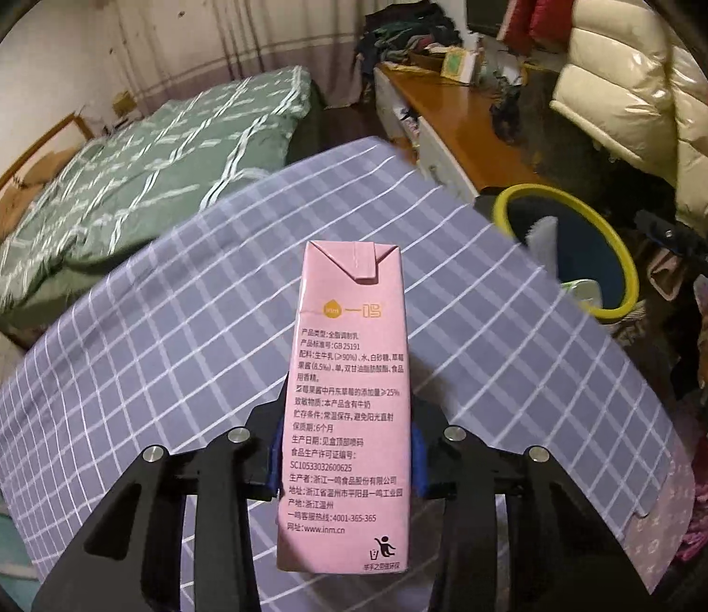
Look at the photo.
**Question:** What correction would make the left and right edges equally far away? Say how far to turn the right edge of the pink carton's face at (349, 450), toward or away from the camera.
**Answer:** turn it 6° toward the camera

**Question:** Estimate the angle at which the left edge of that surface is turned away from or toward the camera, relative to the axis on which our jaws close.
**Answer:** 4° toward the camera

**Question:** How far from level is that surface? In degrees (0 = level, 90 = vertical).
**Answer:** 10°

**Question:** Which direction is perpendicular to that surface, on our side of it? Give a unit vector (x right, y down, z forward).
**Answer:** (0.11, -0.54, -0.83)

